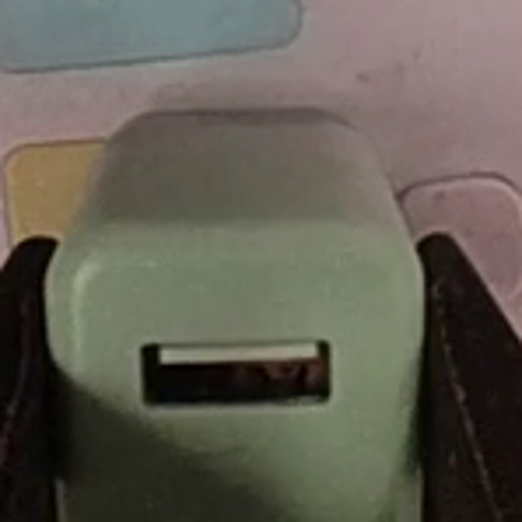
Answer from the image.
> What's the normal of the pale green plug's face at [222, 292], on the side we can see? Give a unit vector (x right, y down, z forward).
x=0.02, y=0.34, z=-0.94
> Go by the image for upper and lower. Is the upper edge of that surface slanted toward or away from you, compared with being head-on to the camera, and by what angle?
Toward me by 21°
